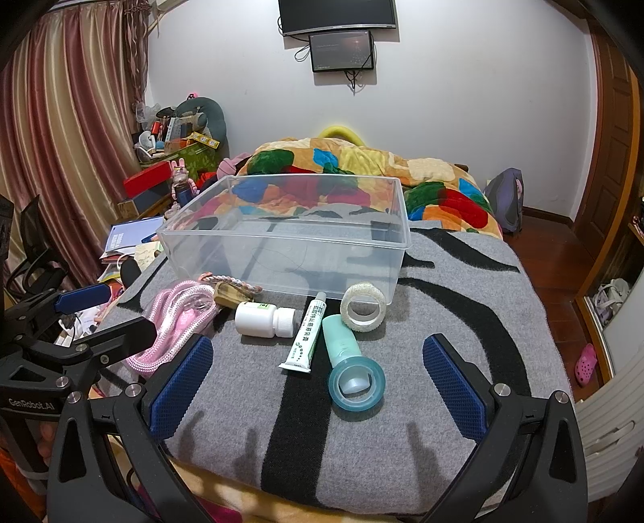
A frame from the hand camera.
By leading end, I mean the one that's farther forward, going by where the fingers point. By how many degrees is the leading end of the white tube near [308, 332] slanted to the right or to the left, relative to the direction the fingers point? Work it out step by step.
Ends: upper [322, 292]; lower [294, 372]
Axis, lower to upper (right, down, forward): [0.25, -0.66, 0.70]
Fingers: [-0.03, -0.23, 0.97]
Result: 18 degrees right.
